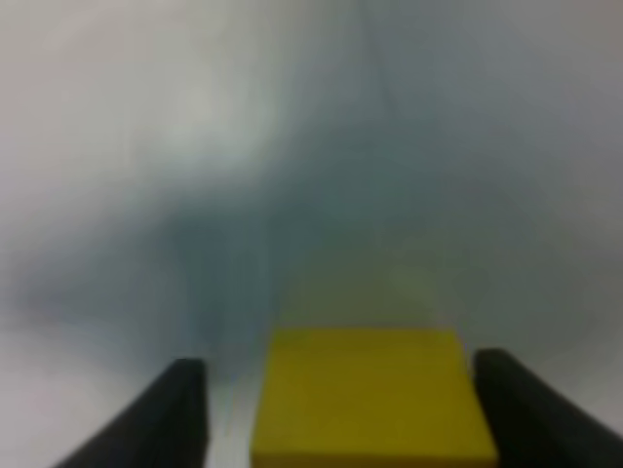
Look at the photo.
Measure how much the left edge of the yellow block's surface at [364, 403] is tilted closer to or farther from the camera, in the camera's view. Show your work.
Normal (right, down, forward): (0.00, -0.93, -0.36)
Result: 4° closer
